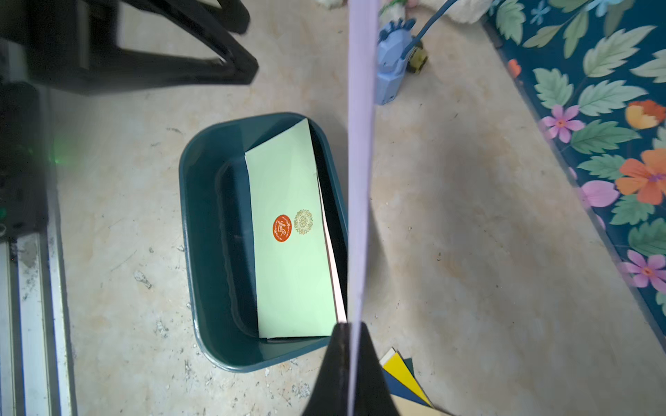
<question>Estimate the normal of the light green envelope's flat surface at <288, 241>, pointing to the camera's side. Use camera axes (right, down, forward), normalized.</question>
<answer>x=-0.52, y=-0.04, z=-0.85</answer>
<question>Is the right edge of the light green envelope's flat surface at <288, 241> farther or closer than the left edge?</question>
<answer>closer</answer>
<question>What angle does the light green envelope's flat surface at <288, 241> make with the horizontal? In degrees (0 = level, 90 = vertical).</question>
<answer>37 deg</answer>
